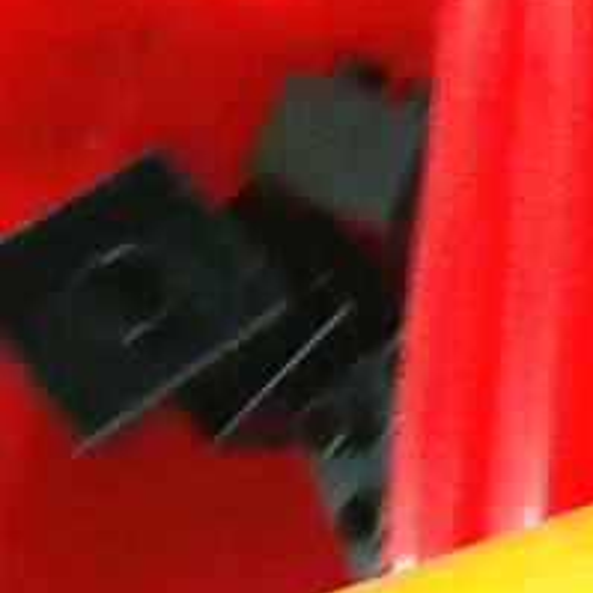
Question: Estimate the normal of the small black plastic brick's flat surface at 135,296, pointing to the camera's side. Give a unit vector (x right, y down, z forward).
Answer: [-0.14, -0.09, -0.99]

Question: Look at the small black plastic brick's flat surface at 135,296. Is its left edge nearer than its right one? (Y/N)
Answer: N

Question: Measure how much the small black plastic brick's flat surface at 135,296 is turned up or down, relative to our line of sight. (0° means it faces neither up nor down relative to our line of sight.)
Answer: 6° up

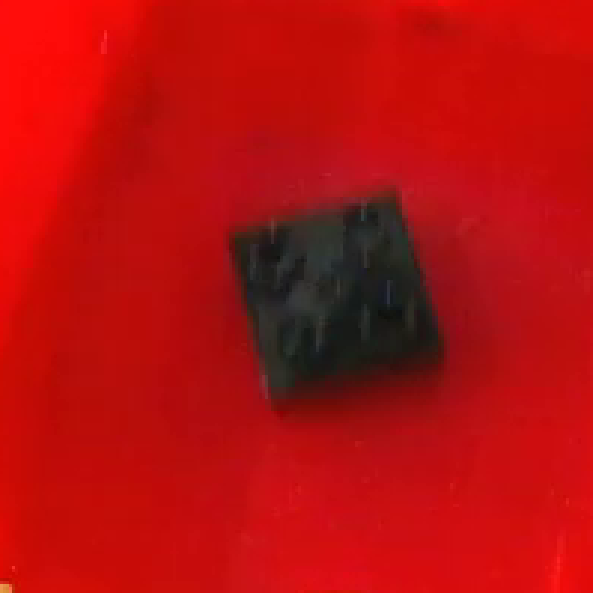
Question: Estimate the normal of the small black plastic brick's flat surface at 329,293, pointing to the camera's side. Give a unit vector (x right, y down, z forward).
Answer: [-0.15, -0.25, -0.96]

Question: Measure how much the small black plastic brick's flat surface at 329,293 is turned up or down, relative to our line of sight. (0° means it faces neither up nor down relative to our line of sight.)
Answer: 15° up

